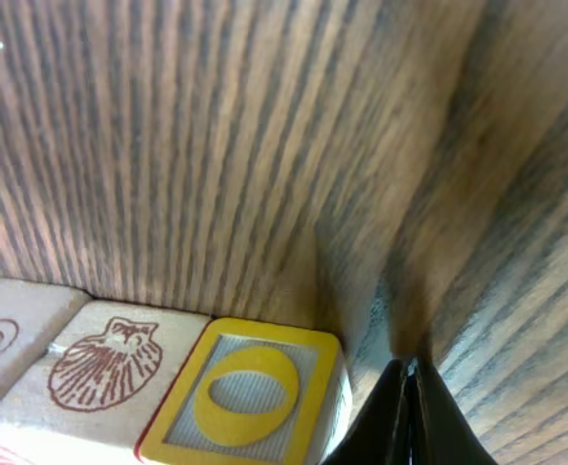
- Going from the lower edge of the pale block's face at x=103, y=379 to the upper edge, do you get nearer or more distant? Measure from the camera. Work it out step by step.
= Normal (right, down, forward): [-0.21, -0.68, -0.70]
Result: More distant
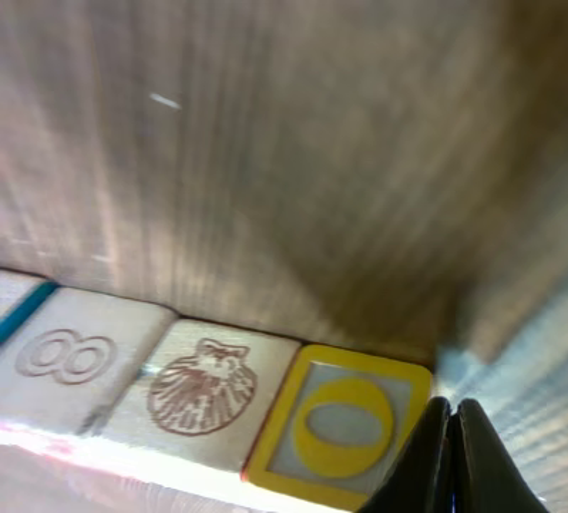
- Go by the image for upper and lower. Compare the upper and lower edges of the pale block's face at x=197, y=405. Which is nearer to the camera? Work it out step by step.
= Normal (right, down, forward): [-0.21, -0.53, -0.82]
Result: Lower
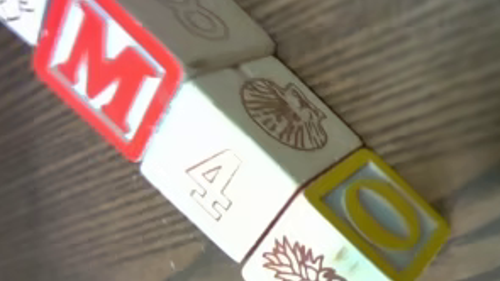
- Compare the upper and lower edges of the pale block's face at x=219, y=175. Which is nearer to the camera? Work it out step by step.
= Normal (right, down, forward): [-0.59, 0.27, -0.76]
Result: Upper
